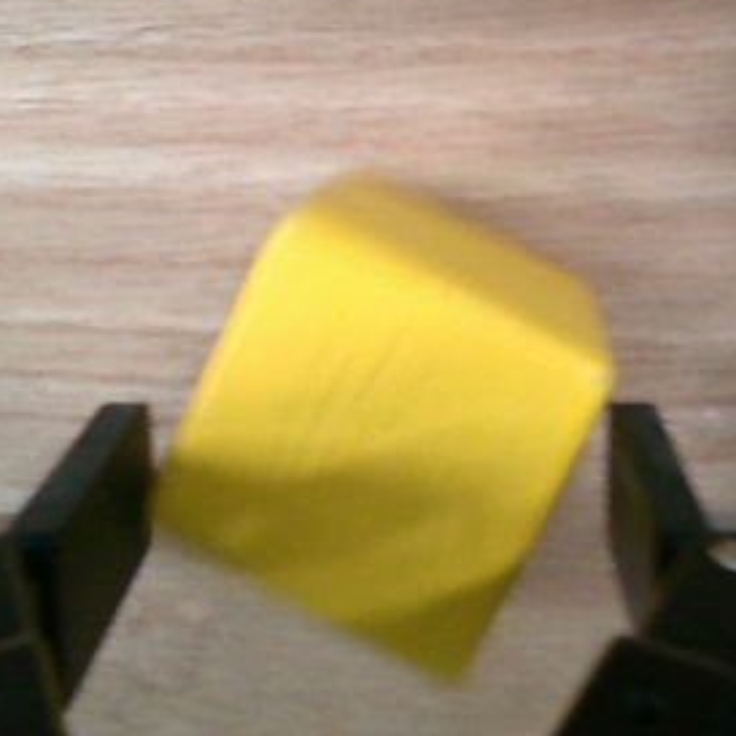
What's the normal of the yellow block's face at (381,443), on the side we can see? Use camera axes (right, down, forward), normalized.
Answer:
x=-0.12, y=0.31, z=-0.94
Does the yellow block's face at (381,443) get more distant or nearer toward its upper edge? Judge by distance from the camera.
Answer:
Nearer.
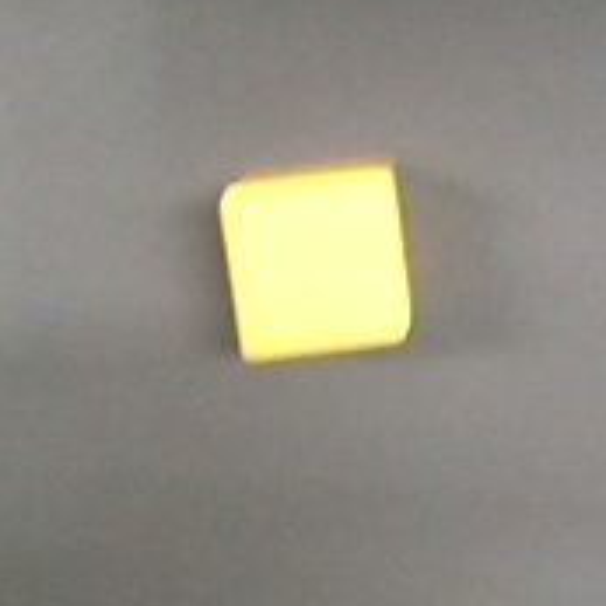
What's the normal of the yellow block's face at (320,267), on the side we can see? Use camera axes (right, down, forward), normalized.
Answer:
x=-0.02, y=0.13, z=-0.99
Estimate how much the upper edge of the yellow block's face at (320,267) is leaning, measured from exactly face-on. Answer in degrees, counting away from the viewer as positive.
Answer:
-6
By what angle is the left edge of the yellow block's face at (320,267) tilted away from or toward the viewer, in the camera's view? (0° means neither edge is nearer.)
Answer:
1 degree away.
